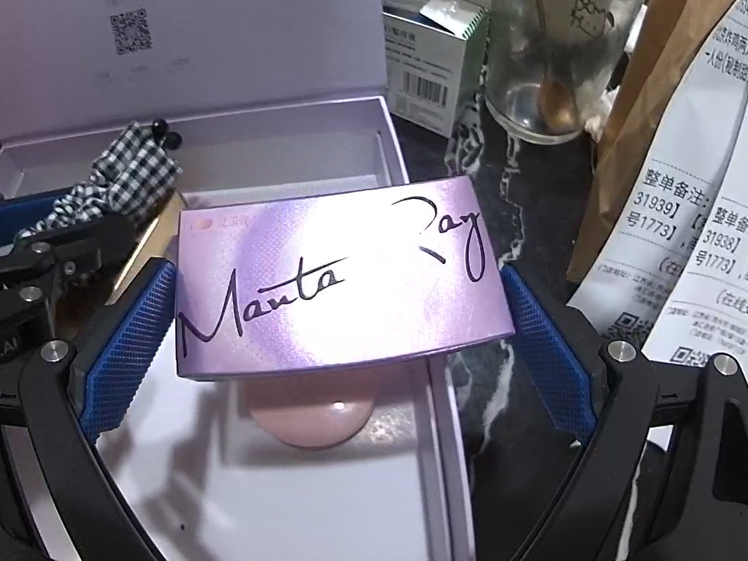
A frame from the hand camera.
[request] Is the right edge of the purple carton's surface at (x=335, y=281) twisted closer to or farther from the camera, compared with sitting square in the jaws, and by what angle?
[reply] closer by 3°
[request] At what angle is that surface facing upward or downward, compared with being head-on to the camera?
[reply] up by 16°
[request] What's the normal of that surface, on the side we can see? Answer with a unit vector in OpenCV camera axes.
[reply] x=0.03, y=-0.28, z=-0.96
